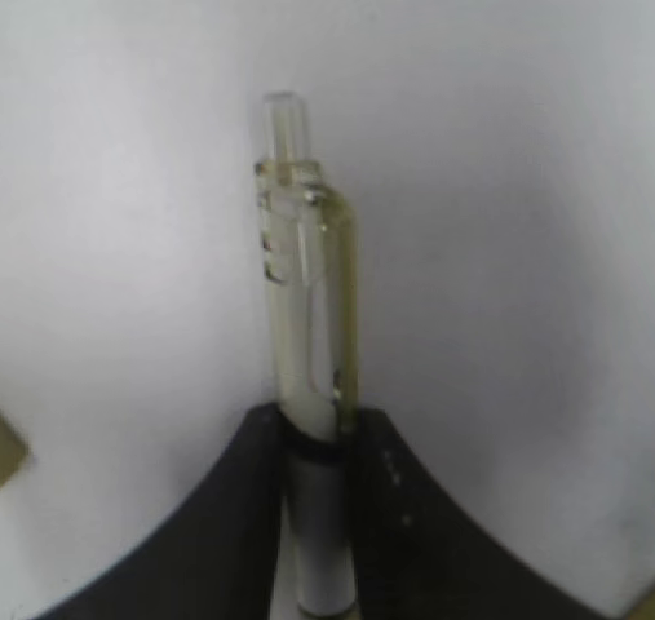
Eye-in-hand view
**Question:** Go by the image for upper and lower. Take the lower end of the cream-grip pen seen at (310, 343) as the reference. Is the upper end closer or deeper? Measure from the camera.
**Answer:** closer

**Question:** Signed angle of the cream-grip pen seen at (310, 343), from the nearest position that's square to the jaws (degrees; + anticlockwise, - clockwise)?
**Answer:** 5

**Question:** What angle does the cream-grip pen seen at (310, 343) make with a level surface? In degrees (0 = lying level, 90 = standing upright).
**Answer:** 1 degree

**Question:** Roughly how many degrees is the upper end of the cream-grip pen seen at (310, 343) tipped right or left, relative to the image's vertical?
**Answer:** left by 4 degrees

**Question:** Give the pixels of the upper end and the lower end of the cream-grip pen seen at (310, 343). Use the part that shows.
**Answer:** (292, 92) and (329, 616)

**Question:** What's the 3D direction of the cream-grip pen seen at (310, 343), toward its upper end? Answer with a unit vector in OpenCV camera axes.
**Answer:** x=-0.06, y=-0.96, z=-0.29

